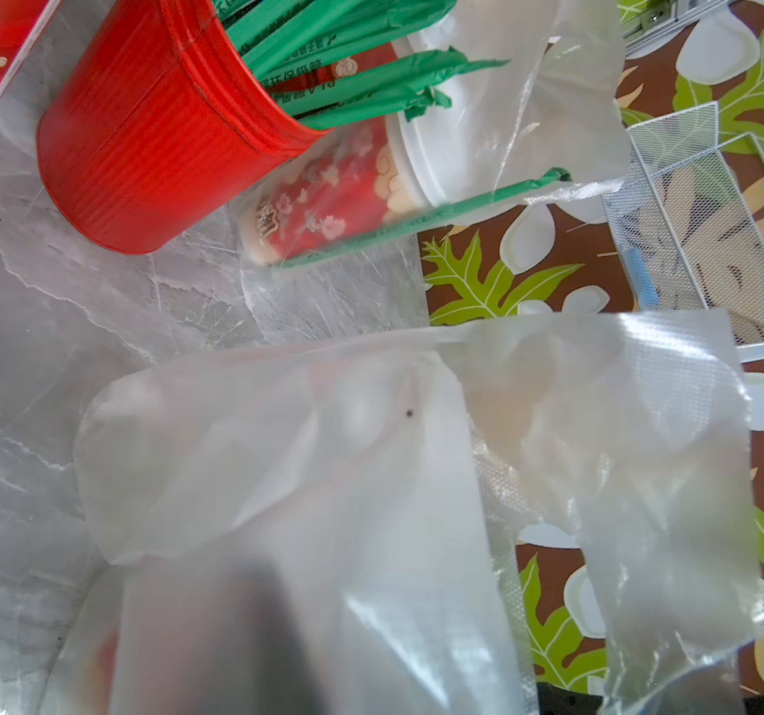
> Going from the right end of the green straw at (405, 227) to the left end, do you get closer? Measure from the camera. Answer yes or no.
no
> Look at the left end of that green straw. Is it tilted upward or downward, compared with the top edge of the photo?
down
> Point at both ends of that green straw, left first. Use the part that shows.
(280, 269) and (570, 171)
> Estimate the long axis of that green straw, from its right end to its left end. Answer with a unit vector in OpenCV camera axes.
x=-0.89, y=0.10, z=0.44
